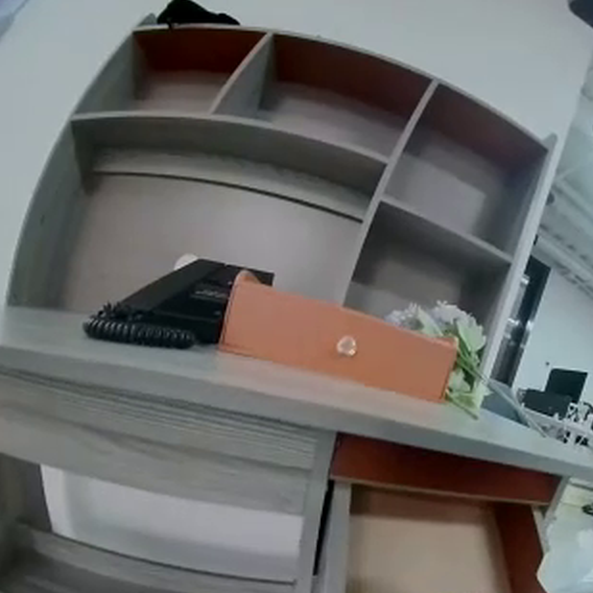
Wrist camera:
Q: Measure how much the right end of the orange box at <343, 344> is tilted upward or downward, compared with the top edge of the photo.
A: 16° down
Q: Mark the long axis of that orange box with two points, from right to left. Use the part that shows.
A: <449, 378> and <226, 313>
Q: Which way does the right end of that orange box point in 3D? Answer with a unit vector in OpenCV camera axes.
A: [0.95, 0.27, -0.14]
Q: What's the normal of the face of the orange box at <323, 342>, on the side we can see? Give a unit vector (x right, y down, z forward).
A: [-0.08, -0.20, -0.98]
